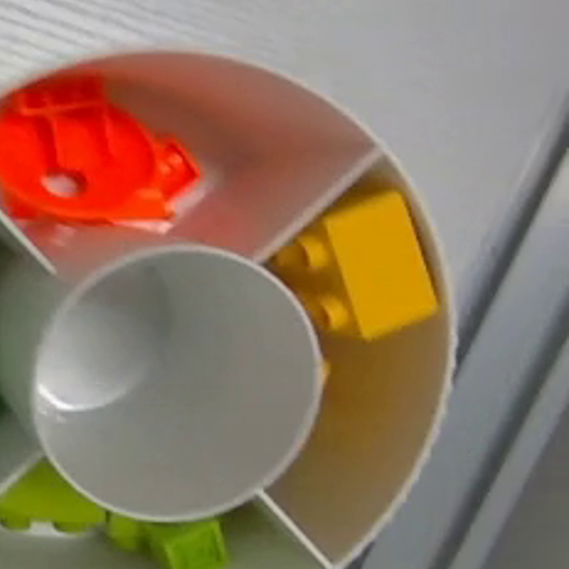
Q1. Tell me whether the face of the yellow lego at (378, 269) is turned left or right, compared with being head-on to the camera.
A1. right

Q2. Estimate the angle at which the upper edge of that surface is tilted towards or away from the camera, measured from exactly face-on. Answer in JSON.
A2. {"direction": "towards", "degrees": 9}

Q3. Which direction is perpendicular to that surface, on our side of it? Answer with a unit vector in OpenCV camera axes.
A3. (0.39, 0.15, -0.91)

